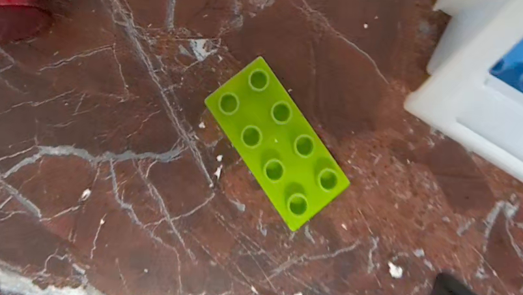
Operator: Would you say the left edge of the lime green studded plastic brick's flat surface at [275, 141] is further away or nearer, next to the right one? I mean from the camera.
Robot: Nearer
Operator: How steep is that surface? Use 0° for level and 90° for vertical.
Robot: 0 degrees
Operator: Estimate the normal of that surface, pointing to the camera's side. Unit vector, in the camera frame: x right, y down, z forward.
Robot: [0.12, 0.04, -0.99]
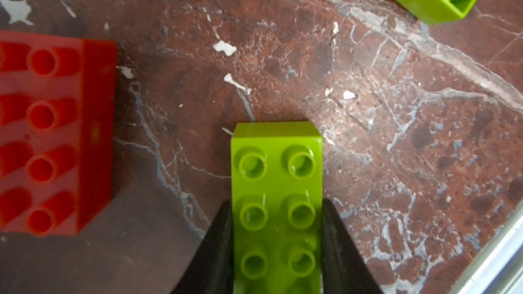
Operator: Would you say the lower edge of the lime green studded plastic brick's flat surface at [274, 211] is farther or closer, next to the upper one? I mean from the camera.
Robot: Farther
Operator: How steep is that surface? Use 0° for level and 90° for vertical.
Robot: 4 degrees
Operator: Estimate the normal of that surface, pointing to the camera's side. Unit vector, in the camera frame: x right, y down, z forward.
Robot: [-0.04, 0.27, -0.96]
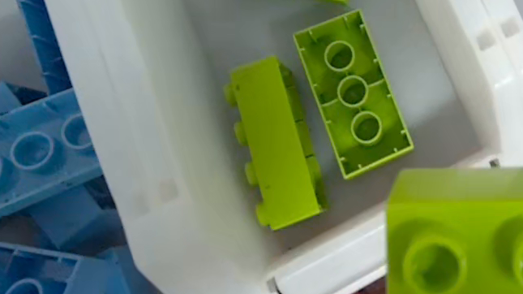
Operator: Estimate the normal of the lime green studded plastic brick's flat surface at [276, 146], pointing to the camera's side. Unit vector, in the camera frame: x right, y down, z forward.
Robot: [-0.27, -0.08, -0.96]
